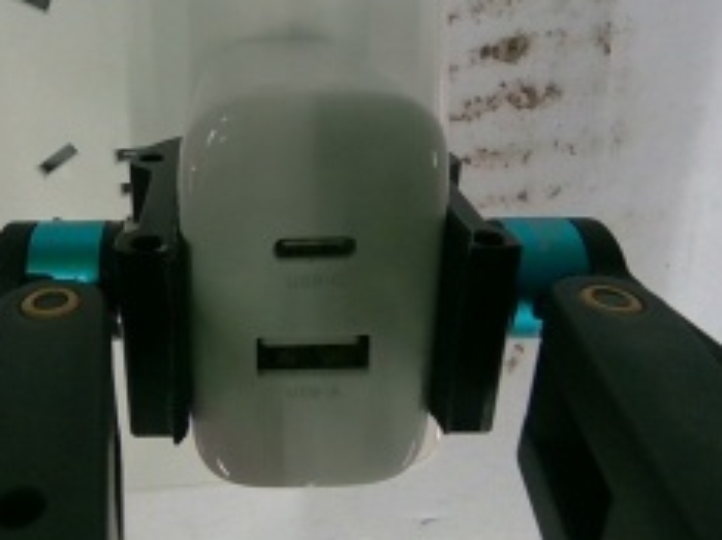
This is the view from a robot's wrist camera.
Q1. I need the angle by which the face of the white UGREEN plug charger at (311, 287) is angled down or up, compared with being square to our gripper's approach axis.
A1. 3° up

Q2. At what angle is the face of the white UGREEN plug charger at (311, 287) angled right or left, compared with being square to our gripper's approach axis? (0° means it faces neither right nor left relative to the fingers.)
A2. 1° right

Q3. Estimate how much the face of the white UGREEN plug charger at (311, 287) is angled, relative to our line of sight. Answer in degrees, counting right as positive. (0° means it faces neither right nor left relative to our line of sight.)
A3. 8

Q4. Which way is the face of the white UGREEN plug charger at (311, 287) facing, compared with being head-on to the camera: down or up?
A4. Down

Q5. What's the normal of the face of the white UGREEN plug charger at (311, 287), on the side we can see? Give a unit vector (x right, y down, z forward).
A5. [0.20, 0.36, -0.91]

